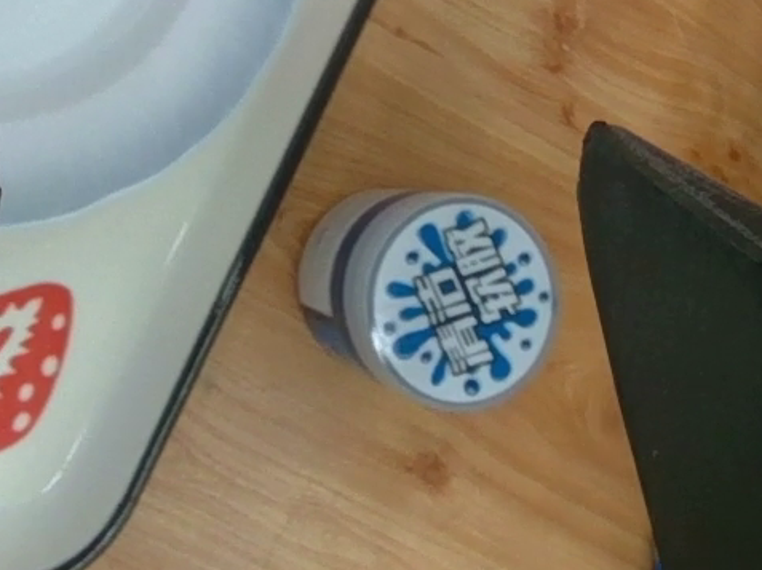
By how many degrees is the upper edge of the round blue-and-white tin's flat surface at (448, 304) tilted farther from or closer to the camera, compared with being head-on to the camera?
7 degrees closer to the camera
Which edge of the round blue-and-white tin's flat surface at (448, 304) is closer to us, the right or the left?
the left edge
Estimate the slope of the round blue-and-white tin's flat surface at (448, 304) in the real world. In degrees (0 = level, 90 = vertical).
2 degrees
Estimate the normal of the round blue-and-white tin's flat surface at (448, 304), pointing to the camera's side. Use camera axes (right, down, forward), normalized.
(0.35, 0.09, -0.93)
